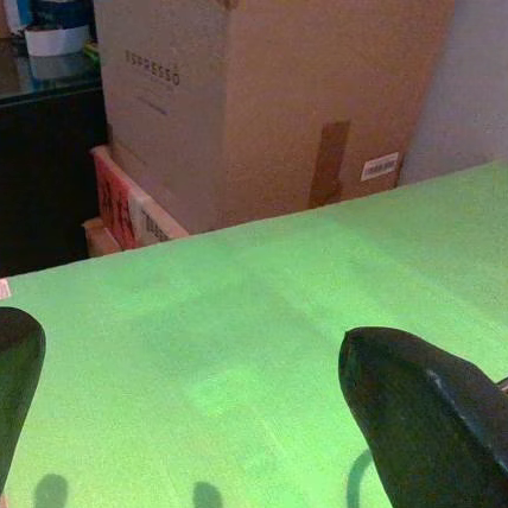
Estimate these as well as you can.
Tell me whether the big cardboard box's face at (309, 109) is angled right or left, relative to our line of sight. right
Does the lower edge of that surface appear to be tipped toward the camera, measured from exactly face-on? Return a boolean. false
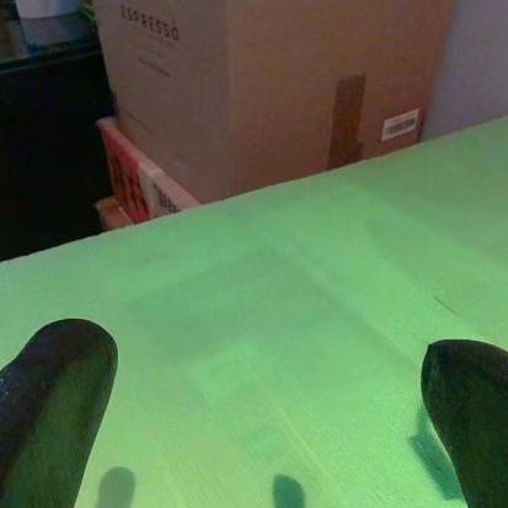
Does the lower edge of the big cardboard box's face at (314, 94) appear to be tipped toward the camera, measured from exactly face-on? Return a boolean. false
